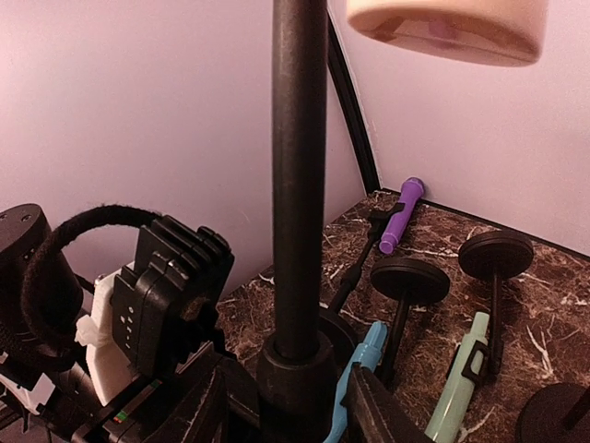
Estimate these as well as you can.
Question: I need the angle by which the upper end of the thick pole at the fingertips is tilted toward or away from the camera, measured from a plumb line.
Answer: 10° away

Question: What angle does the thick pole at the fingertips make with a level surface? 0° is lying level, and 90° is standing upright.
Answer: 67°

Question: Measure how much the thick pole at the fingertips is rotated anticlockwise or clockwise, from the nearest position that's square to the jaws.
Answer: 0°

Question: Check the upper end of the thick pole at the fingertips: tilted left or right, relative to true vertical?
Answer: right

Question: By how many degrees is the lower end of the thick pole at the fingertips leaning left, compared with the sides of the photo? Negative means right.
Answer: 0

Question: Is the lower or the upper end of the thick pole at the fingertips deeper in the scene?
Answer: lower

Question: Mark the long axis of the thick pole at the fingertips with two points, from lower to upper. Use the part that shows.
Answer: (x=296, y=360) and (x=299, y=0)

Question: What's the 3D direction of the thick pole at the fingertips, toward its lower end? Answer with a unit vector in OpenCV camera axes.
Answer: x=-0.01, y=0.95, z=0.32

